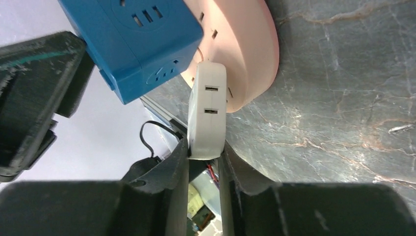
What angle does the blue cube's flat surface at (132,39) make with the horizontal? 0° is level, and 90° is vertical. 85 degrees
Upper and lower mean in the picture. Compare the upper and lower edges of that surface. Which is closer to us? Lower
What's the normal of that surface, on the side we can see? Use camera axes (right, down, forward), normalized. x=0.26, y=-0.10, z=-0.96
